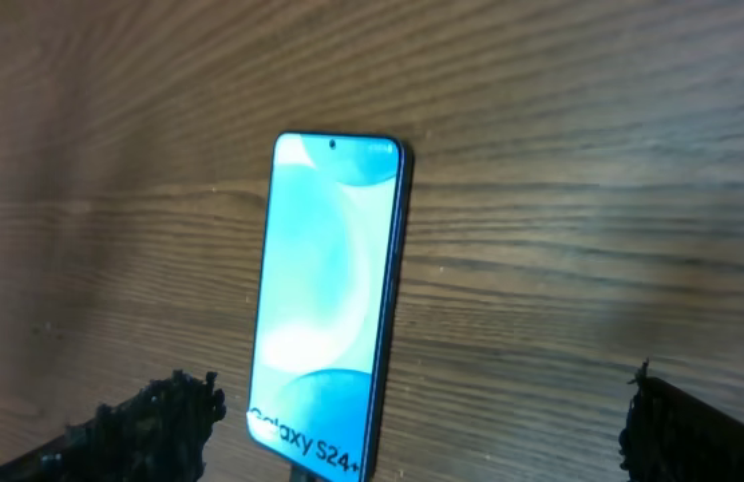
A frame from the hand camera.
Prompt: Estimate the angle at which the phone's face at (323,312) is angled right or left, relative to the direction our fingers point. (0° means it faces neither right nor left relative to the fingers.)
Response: 29° left

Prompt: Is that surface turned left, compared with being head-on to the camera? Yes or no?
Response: Yes

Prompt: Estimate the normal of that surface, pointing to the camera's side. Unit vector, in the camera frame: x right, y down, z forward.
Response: (-0.56, 0.03, -0.83)

